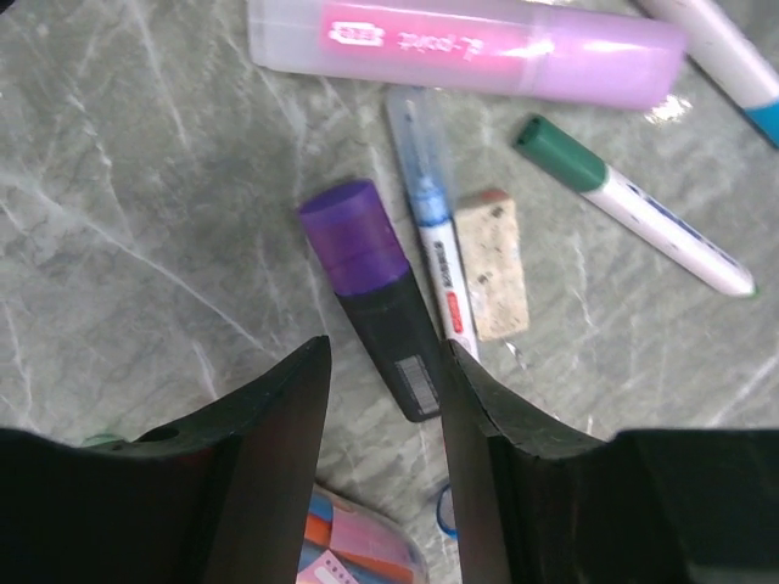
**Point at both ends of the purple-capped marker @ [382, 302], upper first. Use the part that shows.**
[329, 189] and [436, 415]

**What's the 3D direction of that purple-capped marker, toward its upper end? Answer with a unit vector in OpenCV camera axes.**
[-0.35, -0.76, -0.55]

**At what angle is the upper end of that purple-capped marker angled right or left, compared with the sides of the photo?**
Left by 25 deg

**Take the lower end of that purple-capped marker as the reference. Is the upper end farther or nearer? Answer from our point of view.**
Nearer

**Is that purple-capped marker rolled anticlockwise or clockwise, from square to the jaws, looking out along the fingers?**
Anticlockwise

